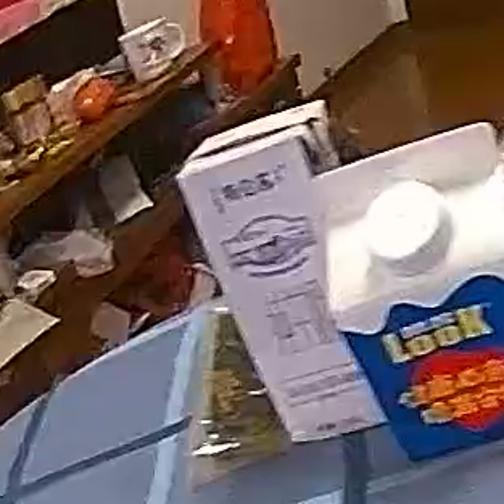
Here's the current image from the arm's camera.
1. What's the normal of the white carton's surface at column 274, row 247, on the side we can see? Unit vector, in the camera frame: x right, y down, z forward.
x=-0.28, y=0.47, z=-0.84
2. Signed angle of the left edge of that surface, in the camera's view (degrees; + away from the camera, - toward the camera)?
17
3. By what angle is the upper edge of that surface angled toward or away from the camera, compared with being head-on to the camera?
29 degrees toward
